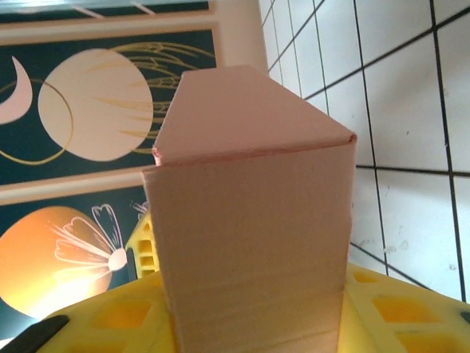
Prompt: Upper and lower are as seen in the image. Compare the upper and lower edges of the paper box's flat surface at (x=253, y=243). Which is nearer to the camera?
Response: Upper

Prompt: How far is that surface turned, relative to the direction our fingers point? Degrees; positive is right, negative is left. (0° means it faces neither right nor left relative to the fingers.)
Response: 10

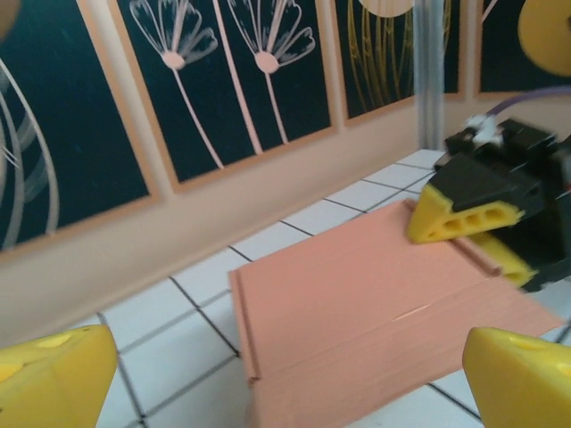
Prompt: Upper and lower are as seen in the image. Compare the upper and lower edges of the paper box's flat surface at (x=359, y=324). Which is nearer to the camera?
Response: Lower

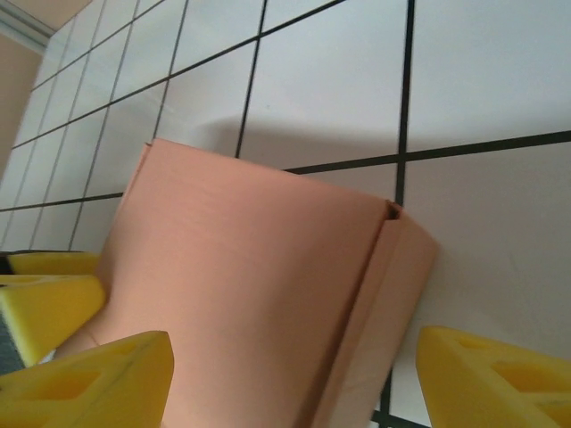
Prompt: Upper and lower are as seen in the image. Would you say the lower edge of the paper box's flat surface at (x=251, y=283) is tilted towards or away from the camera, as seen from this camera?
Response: Towards

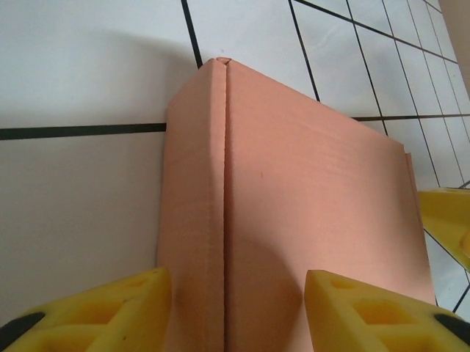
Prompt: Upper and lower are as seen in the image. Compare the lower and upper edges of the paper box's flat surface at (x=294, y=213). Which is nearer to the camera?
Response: Lower

